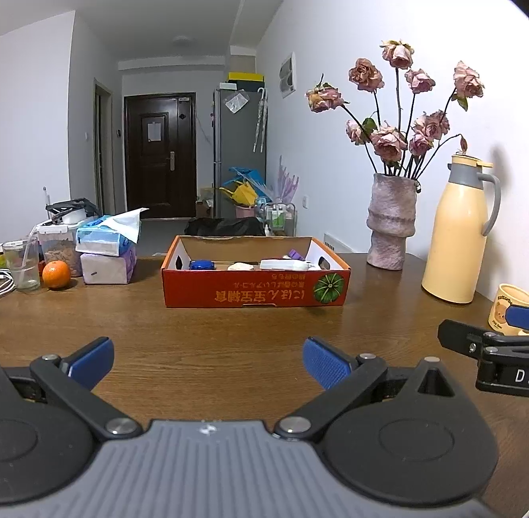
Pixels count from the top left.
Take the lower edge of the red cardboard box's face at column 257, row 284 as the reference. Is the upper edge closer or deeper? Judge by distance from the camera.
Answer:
Closer
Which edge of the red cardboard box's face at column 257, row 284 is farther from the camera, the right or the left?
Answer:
The right edge
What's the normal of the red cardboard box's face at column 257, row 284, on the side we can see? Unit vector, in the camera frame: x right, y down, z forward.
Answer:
(0.15, 0.37, -0.92)
